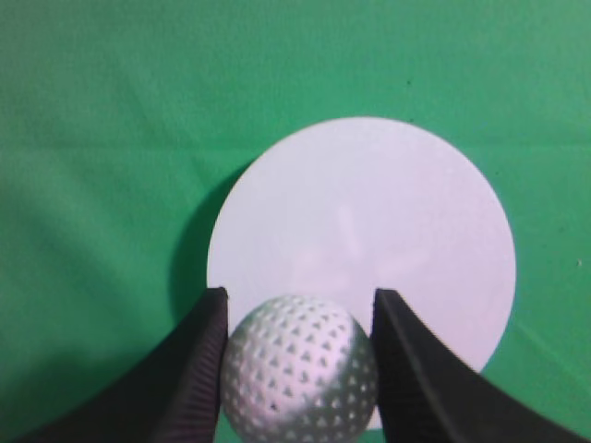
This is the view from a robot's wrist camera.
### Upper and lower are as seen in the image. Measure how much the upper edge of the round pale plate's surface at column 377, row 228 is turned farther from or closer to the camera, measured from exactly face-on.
Closer to the camera by 6 deg.

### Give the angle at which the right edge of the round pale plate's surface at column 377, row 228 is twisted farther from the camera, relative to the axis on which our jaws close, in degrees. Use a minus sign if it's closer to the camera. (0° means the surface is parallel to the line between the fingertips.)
-2

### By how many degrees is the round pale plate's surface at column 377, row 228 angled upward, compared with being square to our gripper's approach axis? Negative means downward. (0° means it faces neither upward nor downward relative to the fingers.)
17

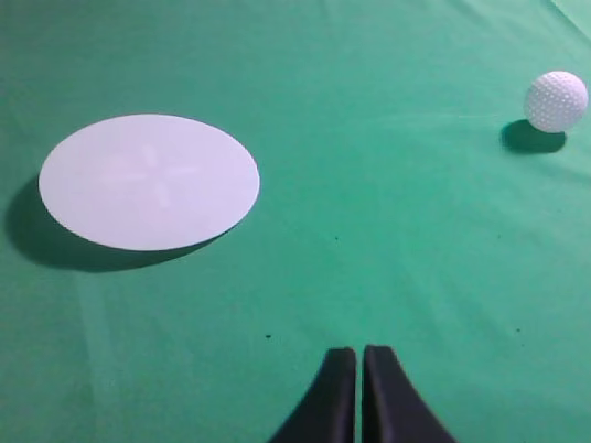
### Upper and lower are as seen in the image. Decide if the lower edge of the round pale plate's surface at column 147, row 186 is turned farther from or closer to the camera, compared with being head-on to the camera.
Closer to the camera.

